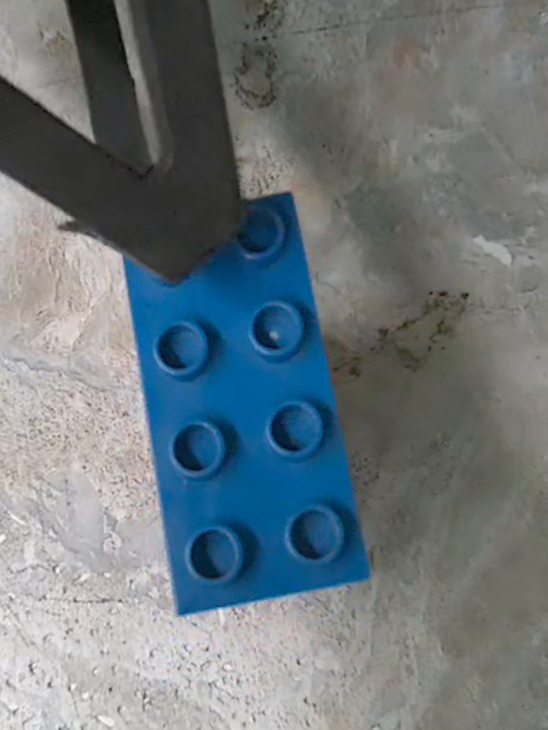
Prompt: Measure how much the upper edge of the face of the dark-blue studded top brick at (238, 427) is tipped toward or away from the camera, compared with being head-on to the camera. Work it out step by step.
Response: Normal (right, down, forward): [0.09, -0.16, -0.98]
Result: 5° away

